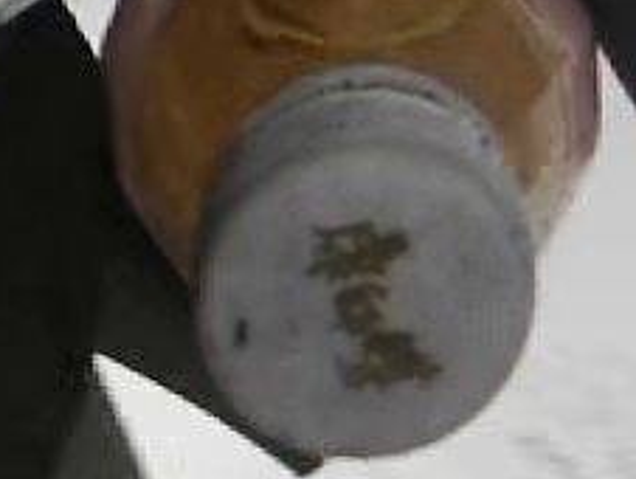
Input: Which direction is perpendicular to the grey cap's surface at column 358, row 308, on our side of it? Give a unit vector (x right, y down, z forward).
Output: [-0.02, 0.35, -0.94]
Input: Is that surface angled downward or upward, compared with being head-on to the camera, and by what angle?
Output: 23° downward
